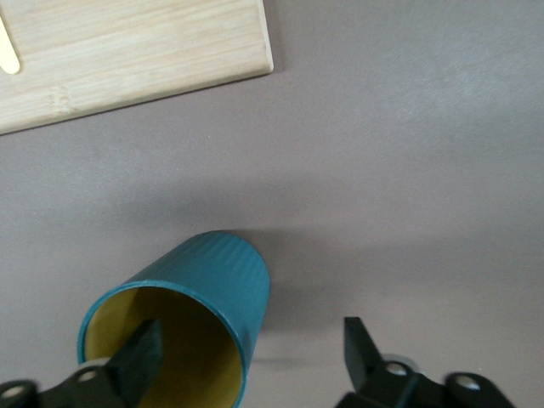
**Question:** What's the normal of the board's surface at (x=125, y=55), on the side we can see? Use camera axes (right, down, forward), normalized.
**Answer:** (-0.07, 0.23, -0.97)

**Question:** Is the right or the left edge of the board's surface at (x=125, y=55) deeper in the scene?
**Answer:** the left edge

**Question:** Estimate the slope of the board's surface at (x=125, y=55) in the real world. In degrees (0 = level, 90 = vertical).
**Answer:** 4 deg

